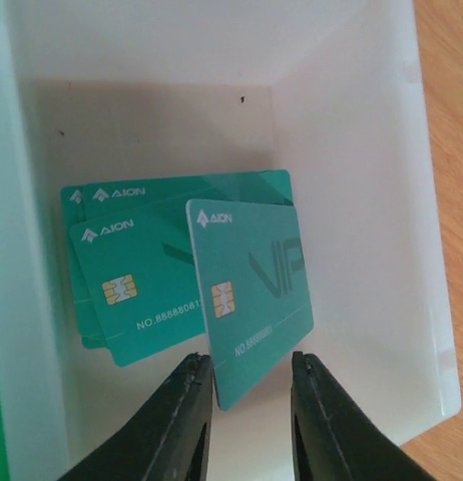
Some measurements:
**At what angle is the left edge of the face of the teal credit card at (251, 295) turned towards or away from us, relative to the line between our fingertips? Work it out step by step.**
Normal (right, down, forward): x=0.88, y=-0.18, z=-0.44
Line between the fingertips: x=1.00, y=0.01, z=-0.06
Result: towards us by 64 degrees

